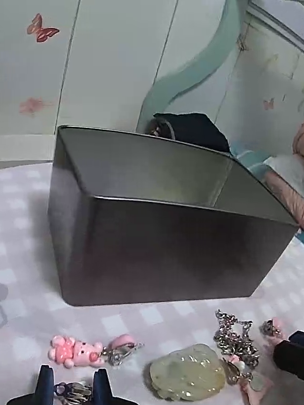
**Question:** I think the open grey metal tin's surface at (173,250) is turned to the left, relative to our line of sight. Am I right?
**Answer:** Nope.

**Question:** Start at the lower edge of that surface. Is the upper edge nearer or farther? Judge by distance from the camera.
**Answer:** Nearer.

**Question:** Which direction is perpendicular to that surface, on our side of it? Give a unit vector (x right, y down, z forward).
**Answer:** [0.34, 0.55, -0.76]

